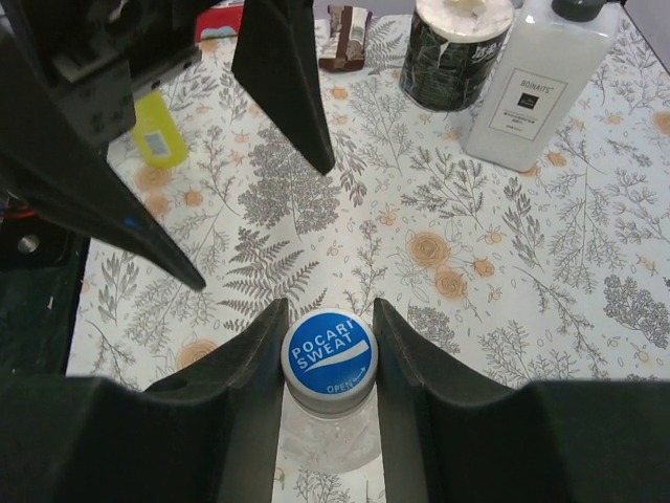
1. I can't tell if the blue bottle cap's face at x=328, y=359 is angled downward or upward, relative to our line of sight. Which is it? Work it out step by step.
Normal (right, down, forward): x=-0.01, y=-0.52, z=-0.85
Result: up
